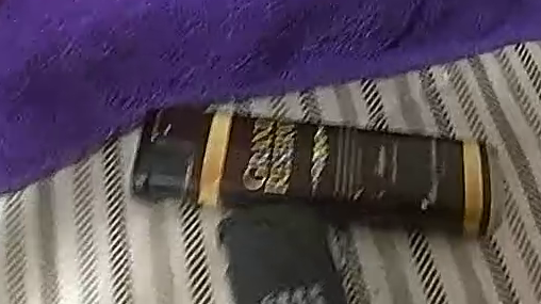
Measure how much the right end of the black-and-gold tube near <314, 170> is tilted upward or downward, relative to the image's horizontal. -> 9° downward
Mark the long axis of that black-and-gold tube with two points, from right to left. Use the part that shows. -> <492, 200> and <135, 142>
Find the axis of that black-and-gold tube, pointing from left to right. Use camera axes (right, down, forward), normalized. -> x=0.99, y=0.16, z=-0.04
